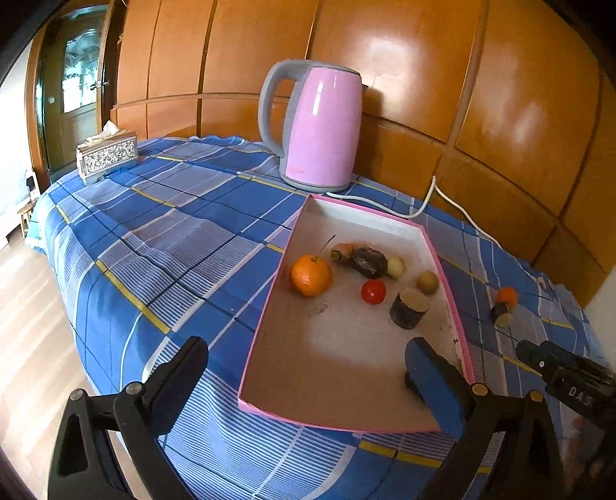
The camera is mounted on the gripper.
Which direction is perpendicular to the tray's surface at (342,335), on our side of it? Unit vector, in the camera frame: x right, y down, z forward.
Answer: [0.17, -0.77, -0.61]
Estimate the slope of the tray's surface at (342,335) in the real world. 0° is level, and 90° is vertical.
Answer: 1 degree
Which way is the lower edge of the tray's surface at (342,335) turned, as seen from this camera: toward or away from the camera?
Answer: toward
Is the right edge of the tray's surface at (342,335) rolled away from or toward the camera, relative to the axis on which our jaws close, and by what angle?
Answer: away by 9 degrees
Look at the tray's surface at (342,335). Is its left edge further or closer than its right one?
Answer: closer
